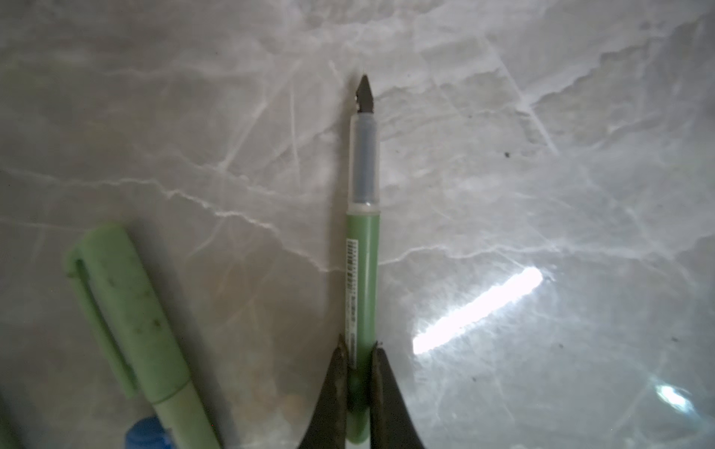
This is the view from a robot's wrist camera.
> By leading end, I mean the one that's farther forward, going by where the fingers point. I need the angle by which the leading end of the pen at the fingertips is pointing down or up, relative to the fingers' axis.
up by 64°
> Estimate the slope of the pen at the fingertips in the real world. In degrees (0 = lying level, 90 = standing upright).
4°
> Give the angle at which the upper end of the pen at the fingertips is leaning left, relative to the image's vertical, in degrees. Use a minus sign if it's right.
-1
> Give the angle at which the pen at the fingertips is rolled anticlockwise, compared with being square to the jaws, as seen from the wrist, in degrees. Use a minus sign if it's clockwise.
-2
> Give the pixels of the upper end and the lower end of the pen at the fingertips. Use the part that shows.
(x=364, y=74) and (x=356, y=443)
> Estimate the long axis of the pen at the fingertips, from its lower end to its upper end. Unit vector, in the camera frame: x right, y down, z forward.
[0.02, -1.00, -0.02]
